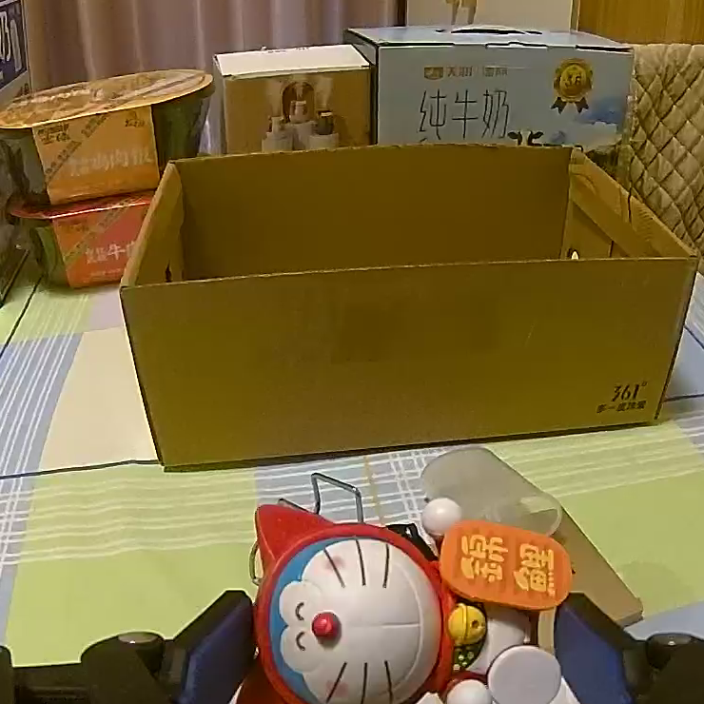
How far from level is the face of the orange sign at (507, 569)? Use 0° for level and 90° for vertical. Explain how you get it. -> Normal (right, down, forward): [0.14, -0.63, -0.76]
Up: [-0.02, -0.84, -0.54]
Result: 20 degrees.
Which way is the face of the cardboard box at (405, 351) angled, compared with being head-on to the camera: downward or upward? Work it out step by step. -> Normal (right, down, forward): [0.11, 0.56, -0.82]
Result: Down.
